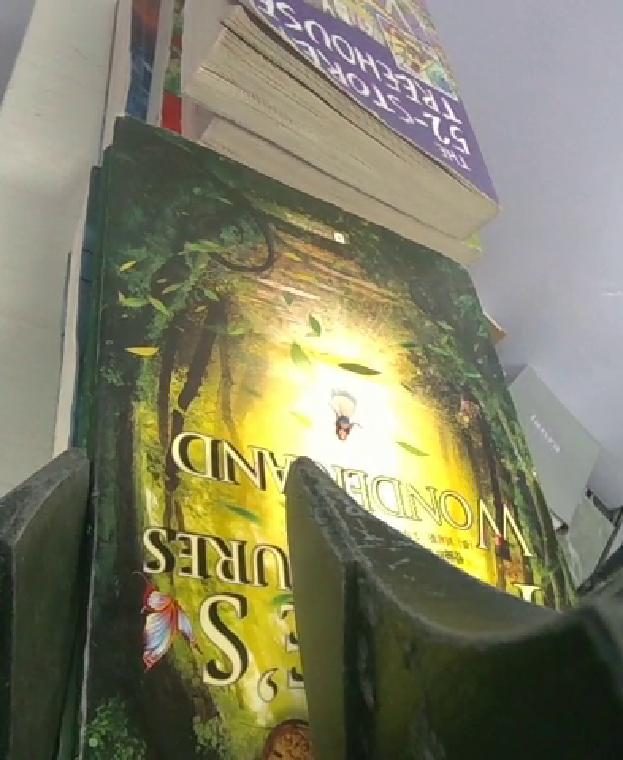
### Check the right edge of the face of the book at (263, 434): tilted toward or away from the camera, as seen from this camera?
away

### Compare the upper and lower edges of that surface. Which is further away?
upper

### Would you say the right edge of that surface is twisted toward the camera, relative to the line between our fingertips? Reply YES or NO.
NO

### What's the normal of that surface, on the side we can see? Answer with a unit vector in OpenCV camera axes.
[0.58, -0.51, -0.63]

